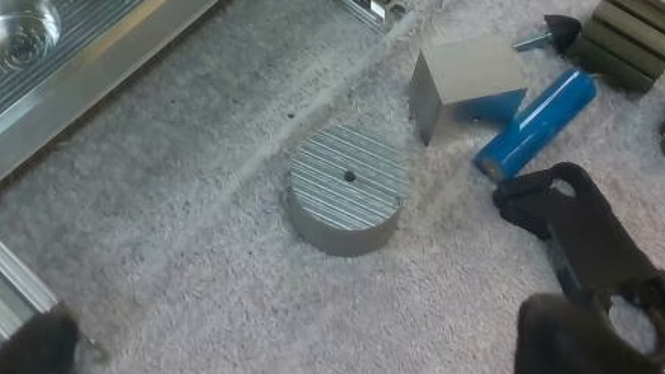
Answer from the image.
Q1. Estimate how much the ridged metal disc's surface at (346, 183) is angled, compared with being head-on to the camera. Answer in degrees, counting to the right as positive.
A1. 5

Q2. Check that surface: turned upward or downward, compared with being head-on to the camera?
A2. Up

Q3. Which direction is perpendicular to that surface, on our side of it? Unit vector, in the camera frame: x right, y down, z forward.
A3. [0.07, -0.42, -0.91]

